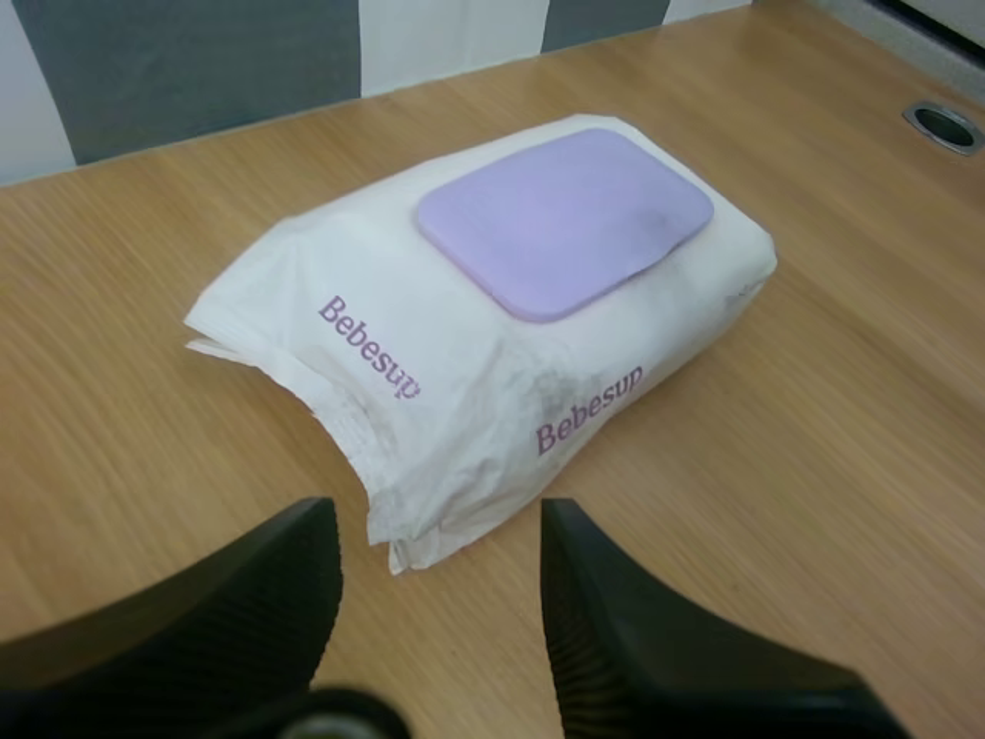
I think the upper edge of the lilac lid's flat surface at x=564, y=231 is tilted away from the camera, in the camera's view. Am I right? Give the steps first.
Normal (right, down, forward): [0.21, -0.52, -0.83]
Result: yes

